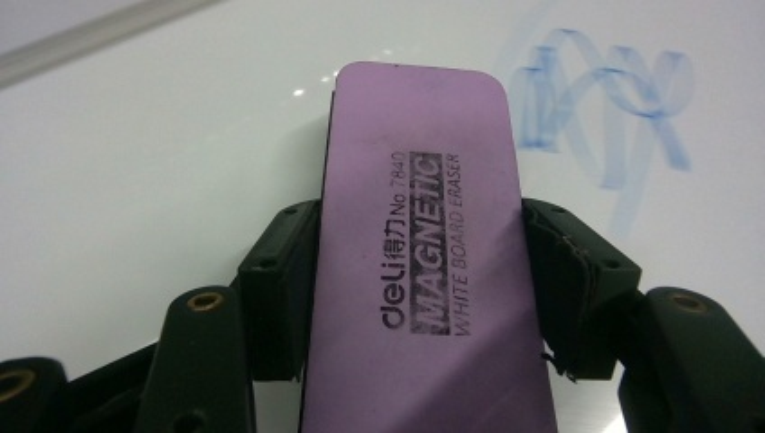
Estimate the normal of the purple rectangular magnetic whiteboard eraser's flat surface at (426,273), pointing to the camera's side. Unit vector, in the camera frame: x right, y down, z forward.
x=0.08, y=-0.40, z=-0.91

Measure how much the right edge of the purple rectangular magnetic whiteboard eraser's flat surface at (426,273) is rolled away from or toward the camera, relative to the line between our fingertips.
away by 5 degrees

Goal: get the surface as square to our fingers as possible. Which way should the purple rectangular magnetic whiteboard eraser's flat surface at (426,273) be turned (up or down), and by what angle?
turn it down by 41 degrees

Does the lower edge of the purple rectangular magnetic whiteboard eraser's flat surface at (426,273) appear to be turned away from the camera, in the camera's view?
no

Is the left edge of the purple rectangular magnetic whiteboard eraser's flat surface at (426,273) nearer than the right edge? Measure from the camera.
yes

